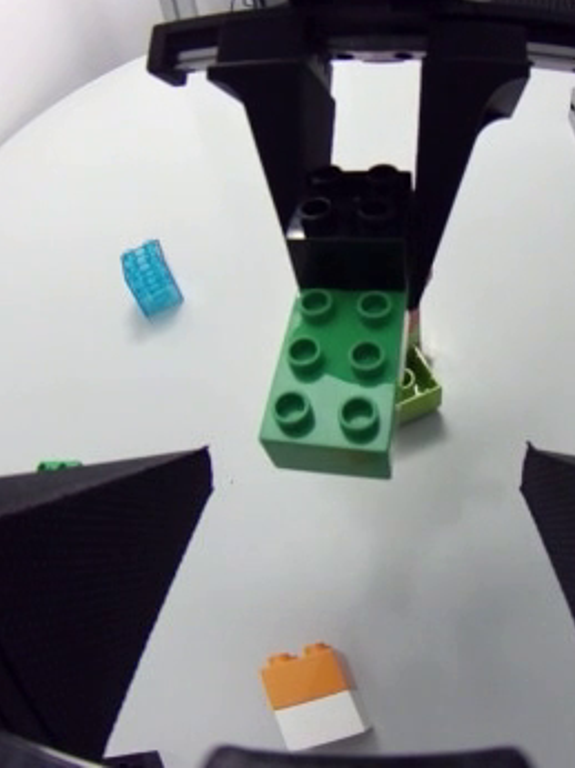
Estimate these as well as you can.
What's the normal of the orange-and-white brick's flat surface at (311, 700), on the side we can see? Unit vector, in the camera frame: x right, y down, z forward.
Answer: (-0.23, -0.55, -0.80)
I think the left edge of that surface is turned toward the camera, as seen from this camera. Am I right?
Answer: no
